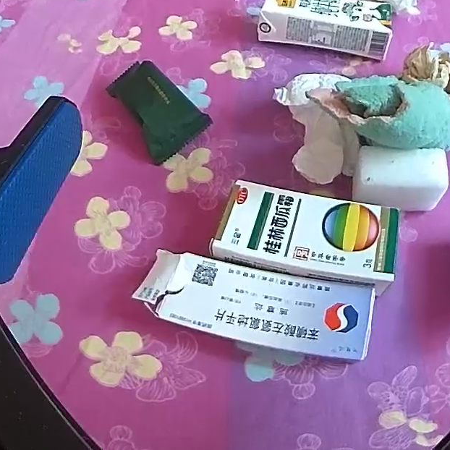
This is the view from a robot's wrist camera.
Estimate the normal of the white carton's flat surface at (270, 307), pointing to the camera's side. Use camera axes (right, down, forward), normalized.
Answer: [-0.03, -0.45, -0.89]
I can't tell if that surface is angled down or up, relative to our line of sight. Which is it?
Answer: Up
